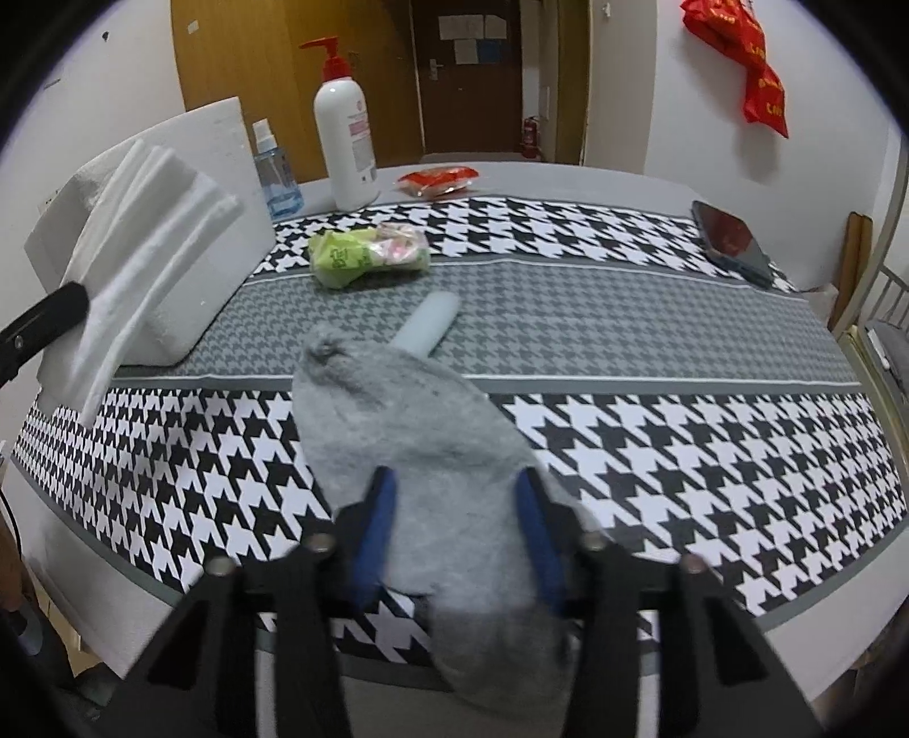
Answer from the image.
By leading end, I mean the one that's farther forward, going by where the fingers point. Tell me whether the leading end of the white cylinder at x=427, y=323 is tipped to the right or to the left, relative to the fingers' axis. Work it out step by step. Ends: upper x=453, y=292; lower x=403, y=354
Axis, lower to upper (right, down, forward): [0.45, -0.70, 0.56]
Fingers: [0.00, -0.21, 0.98]
Result: To the right
